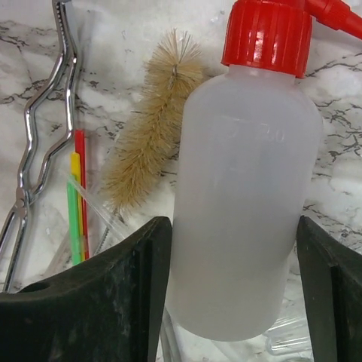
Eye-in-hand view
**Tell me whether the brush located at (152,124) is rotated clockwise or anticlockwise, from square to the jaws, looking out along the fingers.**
clockwise

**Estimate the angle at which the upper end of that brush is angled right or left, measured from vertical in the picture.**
23° right

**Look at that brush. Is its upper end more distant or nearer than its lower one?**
nearer

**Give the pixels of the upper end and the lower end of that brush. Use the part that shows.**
(190,35) and (116,210)

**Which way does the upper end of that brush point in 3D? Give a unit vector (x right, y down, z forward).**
[0.38, -0.77, -0.52]

